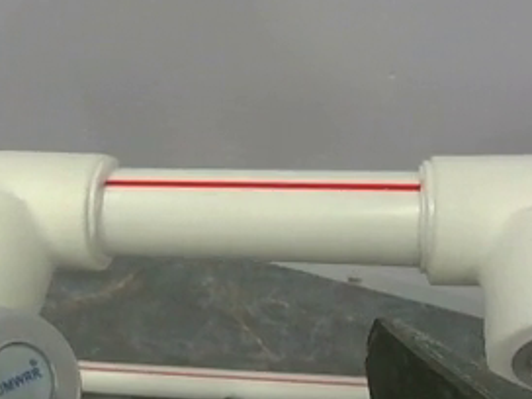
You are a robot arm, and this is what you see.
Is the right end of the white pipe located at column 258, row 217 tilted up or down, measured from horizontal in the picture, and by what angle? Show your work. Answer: Ends: right column 420, row 223; left column 103, row 212
Result: 2° down
